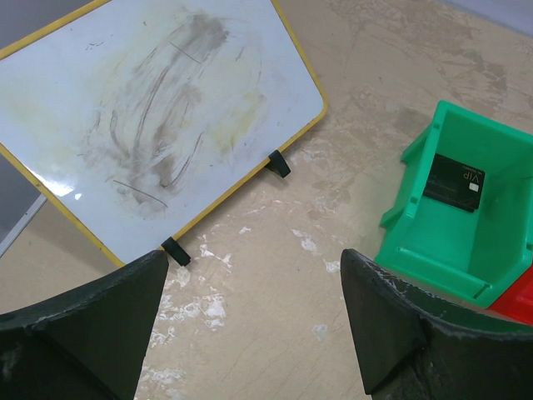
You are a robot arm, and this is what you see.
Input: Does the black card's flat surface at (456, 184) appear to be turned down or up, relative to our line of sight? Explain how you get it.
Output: Normal (right, down, forward): x=0.05, y=-0.31, z=-0.95
Result: Up
